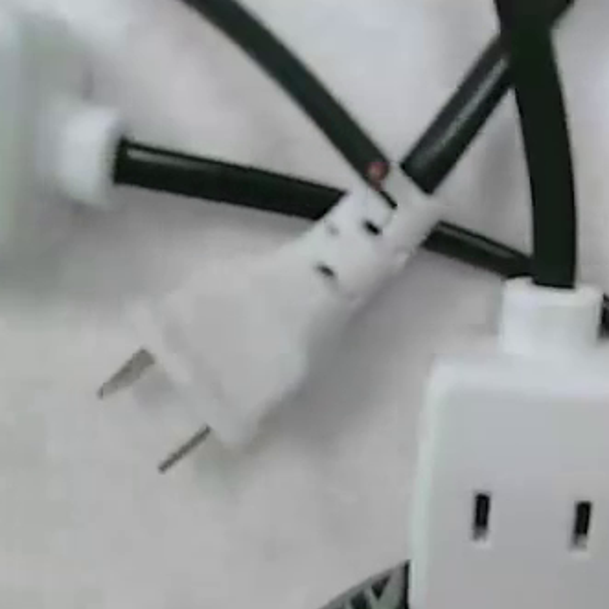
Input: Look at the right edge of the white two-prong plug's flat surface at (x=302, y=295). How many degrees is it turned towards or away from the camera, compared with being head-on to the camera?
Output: towards by 6 degrees
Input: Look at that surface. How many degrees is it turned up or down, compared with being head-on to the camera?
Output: down by 15 degrees
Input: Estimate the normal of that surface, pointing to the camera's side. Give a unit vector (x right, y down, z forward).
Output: (-0.09, 0.27, -0.96)
